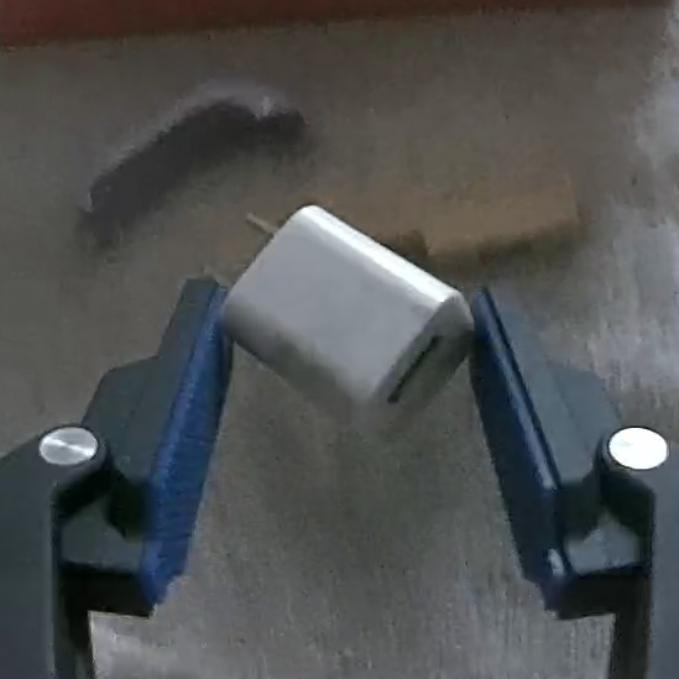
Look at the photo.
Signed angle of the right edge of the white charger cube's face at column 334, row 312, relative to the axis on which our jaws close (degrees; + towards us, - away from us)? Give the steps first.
Normal (right, down, forward): (-0.32, -0.26, -0.91)
Line between the fingertips: (1.00, 0.00, 0.00)
Result: 18
